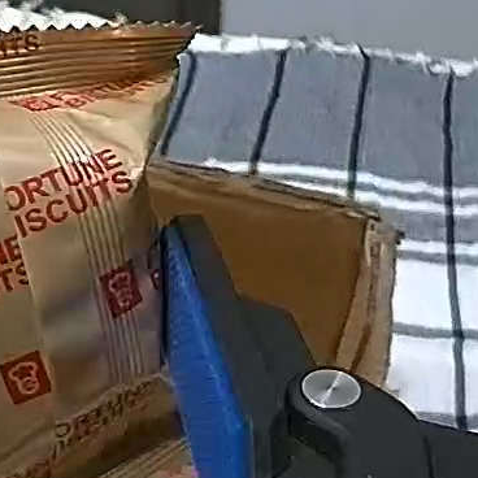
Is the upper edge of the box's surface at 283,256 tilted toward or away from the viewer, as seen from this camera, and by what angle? 45 deg toward.
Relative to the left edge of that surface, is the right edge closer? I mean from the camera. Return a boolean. True
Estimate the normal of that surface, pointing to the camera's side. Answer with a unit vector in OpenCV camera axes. [-0.23, 0.68, -0.70]
